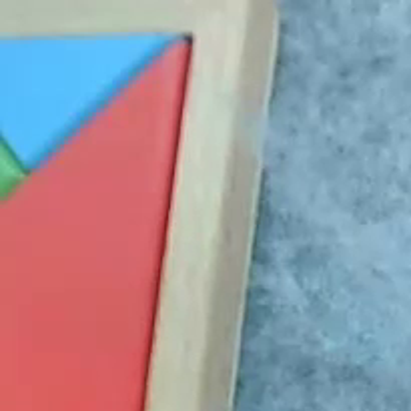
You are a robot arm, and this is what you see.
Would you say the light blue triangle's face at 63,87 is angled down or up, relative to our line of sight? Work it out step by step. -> Normal (right, down, forward): (-0.51, -0.41, -0.76)
Result: up
